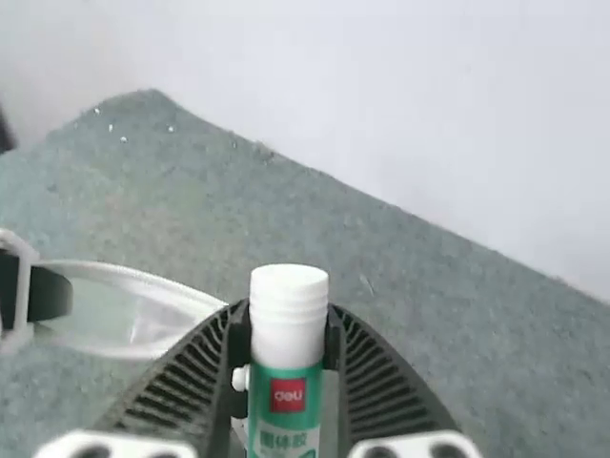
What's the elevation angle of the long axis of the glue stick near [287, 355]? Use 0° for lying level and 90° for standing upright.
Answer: 54°
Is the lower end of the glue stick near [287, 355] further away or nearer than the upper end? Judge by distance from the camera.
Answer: further away
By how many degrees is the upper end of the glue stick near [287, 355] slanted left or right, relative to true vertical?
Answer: 5° right
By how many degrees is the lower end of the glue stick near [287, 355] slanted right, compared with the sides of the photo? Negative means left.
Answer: -1
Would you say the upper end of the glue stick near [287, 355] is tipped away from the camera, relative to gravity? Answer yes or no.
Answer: yes
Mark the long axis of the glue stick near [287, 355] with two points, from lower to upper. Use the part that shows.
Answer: [285, 457] and [289, 265]
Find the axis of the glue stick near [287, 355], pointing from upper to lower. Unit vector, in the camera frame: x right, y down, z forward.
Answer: x=-0.02, y=0.98, z=0.19
